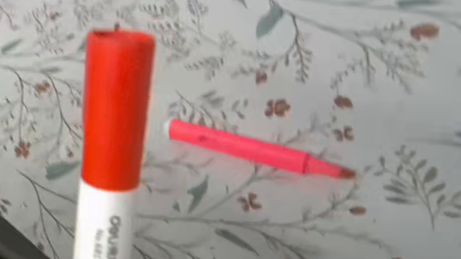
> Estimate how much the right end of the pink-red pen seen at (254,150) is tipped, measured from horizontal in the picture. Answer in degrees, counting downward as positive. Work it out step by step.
Ends: right (354,176); left (168,128)
Result: 14
